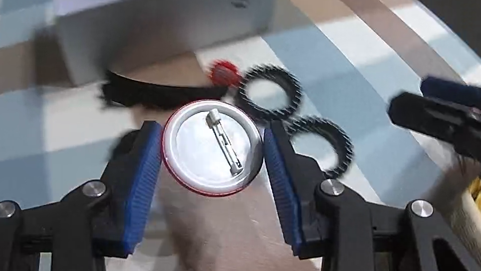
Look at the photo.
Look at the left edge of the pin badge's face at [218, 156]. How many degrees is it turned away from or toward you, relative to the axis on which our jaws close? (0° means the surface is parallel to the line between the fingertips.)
3° toward
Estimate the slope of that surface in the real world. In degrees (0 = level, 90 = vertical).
9°
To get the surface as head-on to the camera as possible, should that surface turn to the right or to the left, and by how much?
turn it 5° left
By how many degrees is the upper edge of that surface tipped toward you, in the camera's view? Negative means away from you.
-20
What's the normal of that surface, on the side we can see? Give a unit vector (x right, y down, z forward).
[0.14, -0.40, -0.91]
